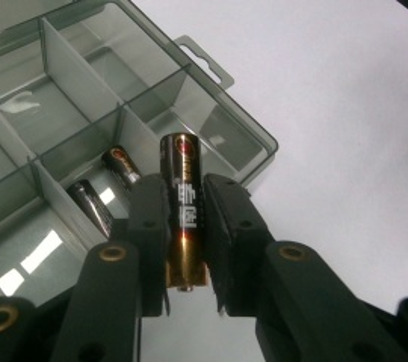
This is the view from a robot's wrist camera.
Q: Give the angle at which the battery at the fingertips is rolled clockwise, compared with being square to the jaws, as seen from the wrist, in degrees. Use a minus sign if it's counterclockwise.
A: -3
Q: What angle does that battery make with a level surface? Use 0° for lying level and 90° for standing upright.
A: 18°
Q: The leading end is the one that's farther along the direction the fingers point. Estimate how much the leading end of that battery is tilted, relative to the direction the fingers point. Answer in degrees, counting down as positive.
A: -68
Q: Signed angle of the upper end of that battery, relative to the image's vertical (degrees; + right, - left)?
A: -3
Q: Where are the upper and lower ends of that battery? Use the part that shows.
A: (x=180, y=133) and (x=188, y=290)
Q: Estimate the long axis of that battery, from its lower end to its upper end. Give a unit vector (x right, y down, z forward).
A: (-0.05, -1.00, 0.07)
